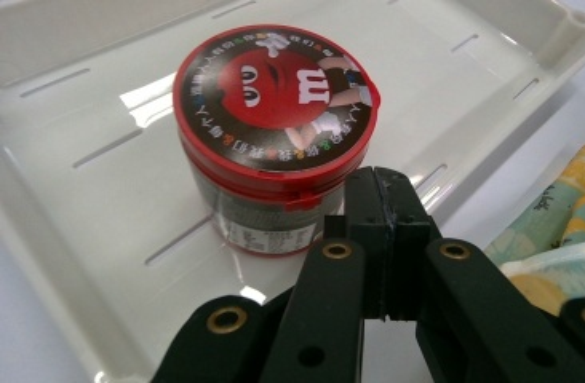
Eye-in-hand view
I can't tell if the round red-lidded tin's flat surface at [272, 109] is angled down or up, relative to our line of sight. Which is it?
up
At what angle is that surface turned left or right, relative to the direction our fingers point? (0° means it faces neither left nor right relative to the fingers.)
right by 13°
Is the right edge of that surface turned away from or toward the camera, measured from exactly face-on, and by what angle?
0°
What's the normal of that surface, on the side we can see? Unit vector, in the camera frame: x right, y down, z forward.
[0.04, -0.41, -0.91]
